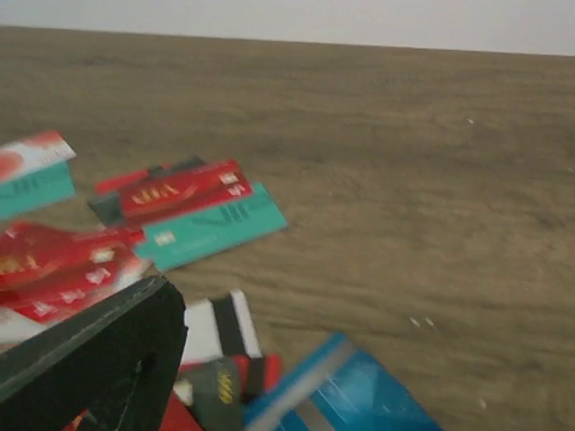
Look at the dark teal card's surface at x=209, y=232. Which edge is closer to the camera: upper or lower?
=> lower
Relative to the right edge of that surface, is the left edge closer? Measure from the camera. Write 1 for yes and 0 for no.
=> 0
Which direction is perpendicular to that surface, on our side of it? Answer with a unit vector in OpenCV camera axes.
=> [-0.08, -0.75, -0.66]
